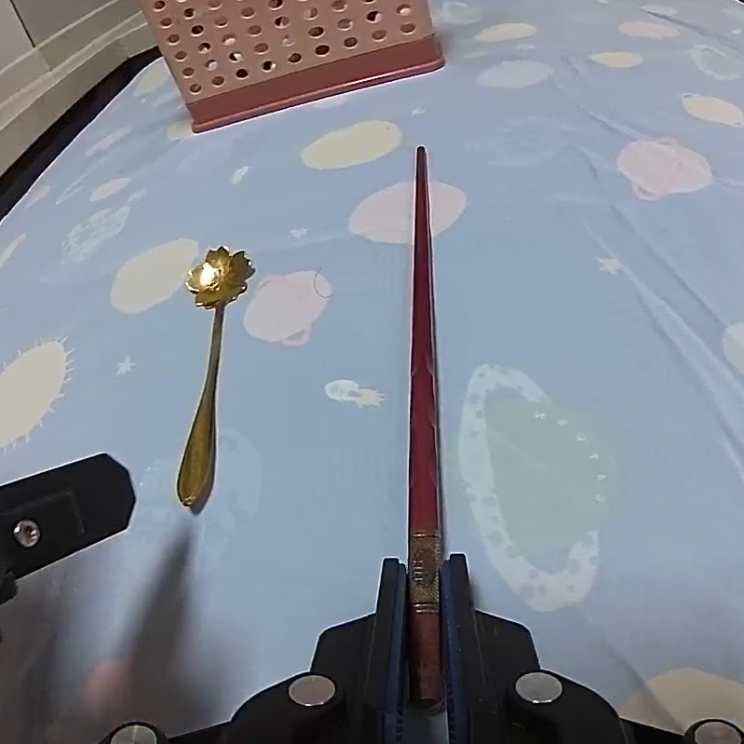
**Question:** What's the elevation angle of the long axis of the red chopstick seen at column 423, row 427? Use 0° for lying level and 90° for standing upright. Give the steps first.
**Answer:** Ends: lower column 424, row 708; upper column 422, row 146
Axis, upper to lower (right, down, forward): [-0.05, 0.72, -0.69]
Up: [-0.26, -0.64, -0.72]
Result: 3°

